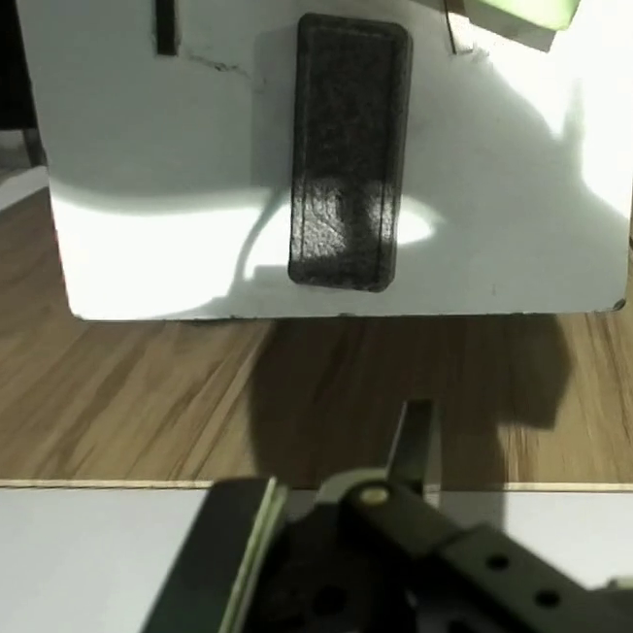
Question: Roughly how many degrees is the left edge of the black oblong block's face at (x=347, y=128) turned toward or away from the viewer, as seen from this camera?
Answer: 12 deg away

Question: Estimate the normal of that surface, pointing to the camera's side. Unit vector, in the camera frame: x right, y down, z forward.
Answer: (-0.25, 0.30, -0.92)

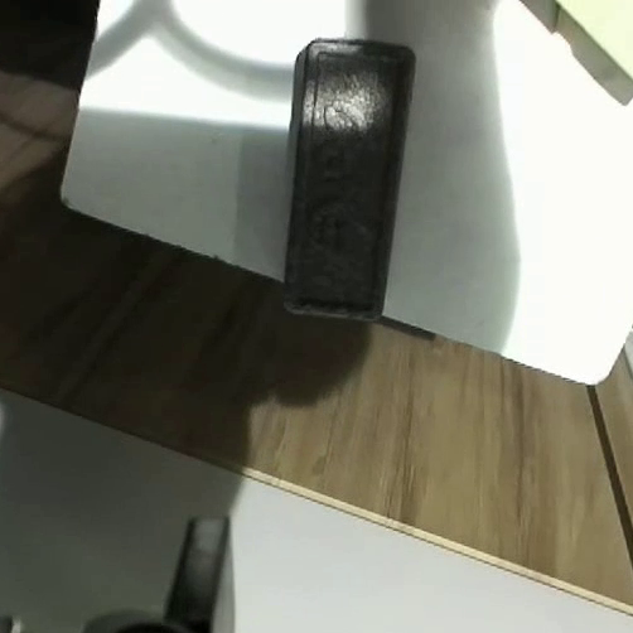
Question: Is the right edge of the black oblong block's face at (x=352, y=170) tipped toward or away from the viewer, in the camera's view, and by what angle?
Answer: 8 deg toward

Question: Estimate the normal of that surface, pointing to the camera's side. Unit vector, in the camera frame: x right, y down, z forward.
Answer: (-0.17, 0.12, -0.98)

